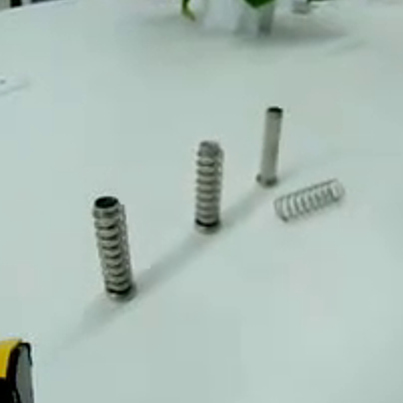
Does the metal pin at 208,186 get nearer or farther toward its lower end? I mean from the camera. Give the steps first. Ends: lower 206,231; upper 210,141
Axis, upper to lower (right, down, forward): [-0.03, 0.81, 0.59]
Result: Farther
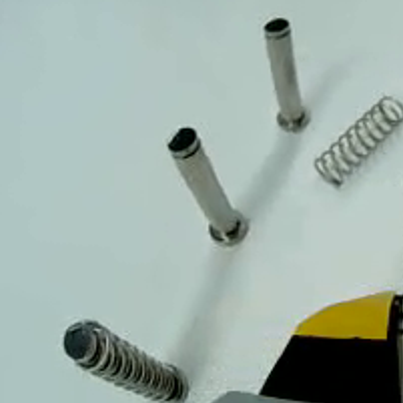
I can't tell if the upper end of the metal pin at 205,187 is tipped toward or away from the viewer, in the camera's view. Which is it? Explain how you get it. Ends: upper 178,130; lower 235,243
Axis, lower to upper (right, down, forward): [-0.30, -0.54, -0.79]
Result: Toward
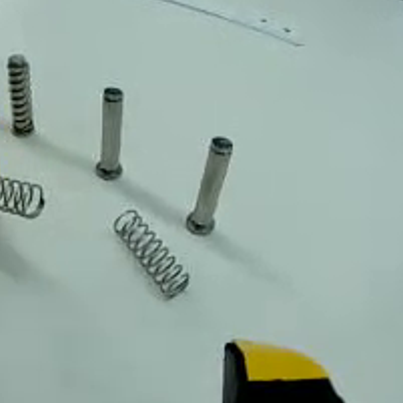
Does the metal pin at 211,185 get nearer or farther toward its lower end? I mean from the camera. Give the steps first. Ends: lower 197,234; upper 223,137
Axis, upper to lower (right, down, forward): [-0.19, 0.70, 0.68]
Result: Farther
